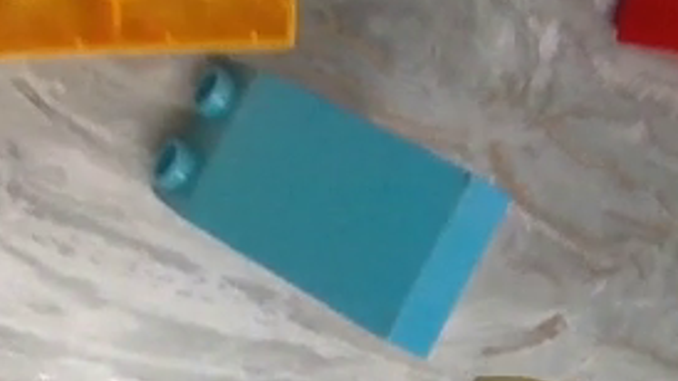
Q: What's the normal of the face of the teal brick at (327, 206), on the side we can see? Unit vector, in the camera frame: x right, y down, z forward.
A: x=-0.25, y=-0.11, z=-0.96
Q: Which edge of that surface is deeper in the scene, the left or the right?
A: left
